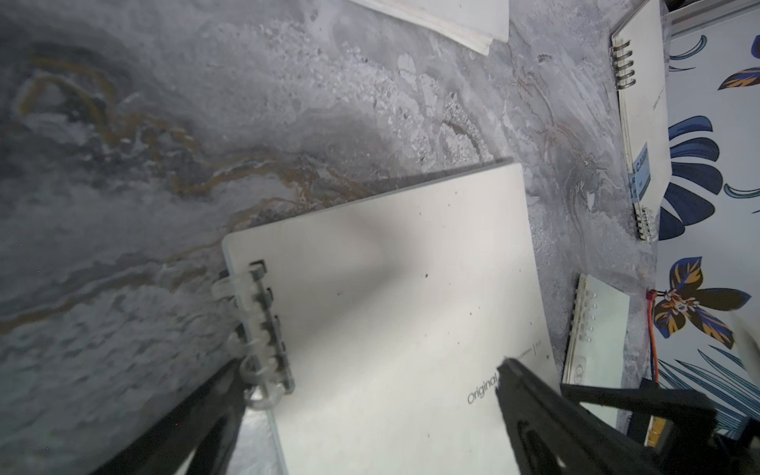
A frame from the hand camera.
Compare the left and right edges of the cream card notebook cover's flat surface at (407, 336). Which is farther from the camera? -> Right.
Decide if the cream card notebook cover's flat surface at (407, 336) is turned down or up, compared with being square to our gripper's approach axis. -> Up.
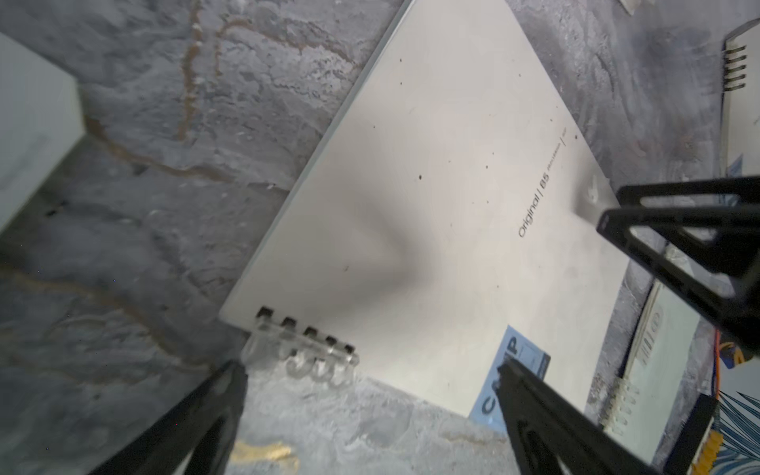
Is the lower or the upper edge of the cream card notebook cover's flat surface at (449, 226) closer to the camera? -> Upper.
